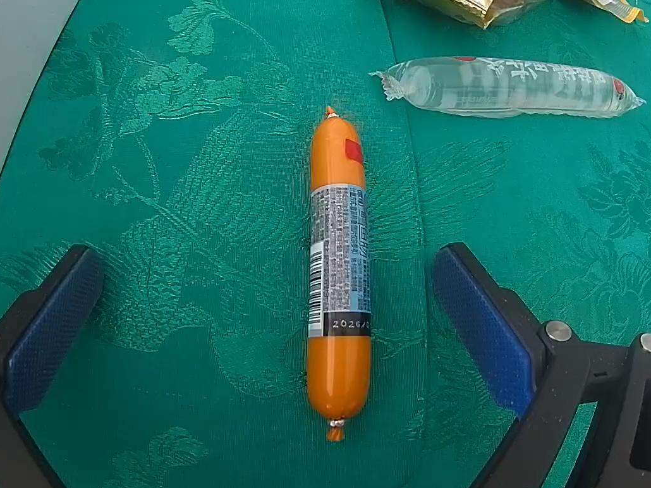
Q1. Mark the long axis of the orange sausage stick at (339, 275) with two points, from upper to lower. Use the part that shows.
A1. (334, 106) and (333, 440)

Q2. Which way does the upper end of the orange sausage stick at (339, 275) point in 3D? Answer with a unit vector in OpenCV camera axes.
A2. [0.00, -0.96, 0.29]

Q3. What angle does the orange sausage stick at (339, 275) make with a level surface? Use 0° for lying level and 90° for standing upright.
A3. 1 deg

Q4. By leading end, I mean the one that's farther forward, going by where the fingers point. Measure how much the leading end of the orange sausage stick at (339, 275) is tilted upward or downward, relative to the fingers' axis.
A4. 42 deg upward

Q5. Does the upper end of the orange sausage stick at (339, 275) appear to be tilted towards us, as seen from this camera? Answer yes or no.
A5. No

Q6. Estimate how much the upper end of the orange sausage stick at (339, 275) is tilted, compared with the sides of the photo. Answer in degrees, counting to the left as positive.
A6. 0

